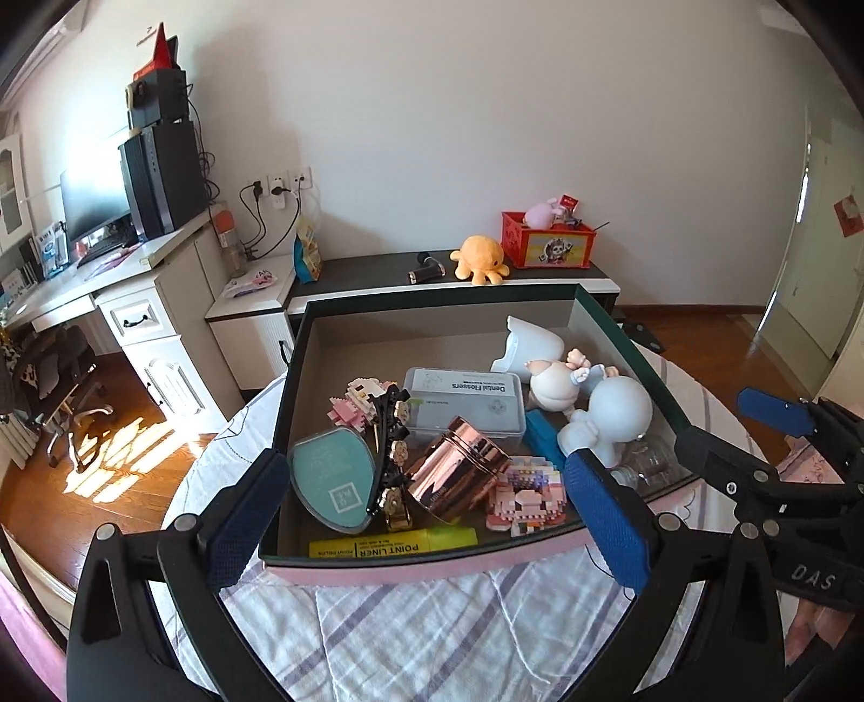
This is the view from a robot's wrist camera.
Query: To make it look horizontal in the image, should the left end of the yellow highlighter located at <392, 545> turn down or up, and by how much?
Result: Turn it up by 6 degrees
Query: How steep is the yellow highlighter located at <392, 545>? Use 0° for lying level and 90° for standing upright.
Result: 3 degrees
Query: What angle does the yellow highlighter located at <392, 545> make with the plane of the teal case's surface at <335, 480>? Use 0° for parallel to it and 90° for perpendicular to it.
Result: 3 degrees
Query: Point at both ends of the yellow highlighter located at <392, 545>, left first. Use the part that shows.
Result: <308, 550> and <476, 533>
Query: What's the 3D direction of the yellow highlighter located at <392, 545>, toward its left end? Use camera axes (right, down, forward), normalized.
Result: (-0.99, 0.13, -0.08)
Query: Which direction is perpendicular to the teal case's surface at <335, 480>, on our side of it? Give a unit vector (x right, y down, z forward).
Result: (0.02, -0.69, -0.72)
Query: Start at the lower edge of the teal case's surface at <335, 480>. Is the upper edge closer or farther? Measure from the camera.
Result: Farther
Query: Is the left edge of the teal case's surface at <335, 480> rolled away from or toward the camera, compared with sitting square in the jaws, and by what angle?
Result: 0 degrees
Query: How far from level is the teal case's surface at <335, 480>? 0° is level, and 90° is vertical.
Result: 6 degrees
